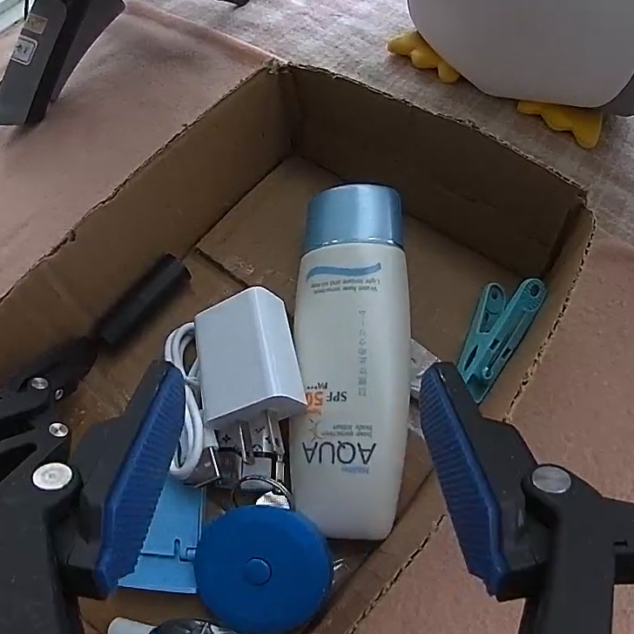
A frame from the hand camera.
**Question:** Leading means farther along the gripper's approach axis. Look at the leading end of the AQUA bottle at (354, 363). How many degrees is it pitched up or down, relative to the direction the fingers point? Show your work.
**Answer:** Ends: upper (356, 184); lower (348, 540)
Axis, lower to upper (right, down, forward): (0.04, -0.95, 0.30)
Fingers: (-0.03, -0.40, 0.92)
Result: 49° up.

